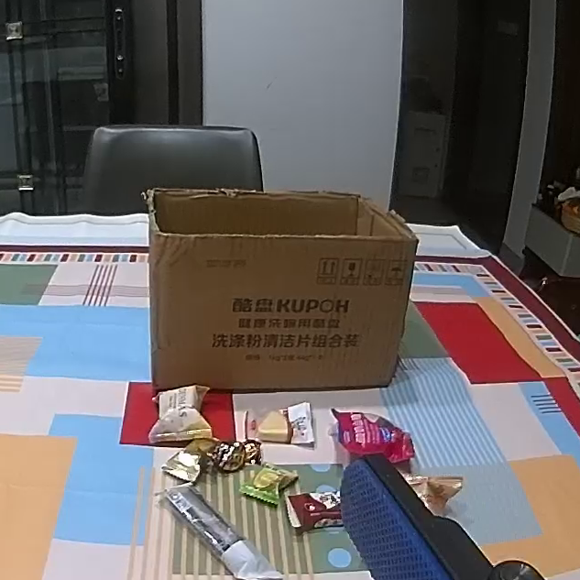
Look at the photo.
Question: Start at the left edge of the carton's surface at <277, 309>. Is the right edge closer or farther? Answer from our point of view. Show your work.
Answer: Normal (right, down, forward): [0.19, 0.43, -0.88]
Result: farther

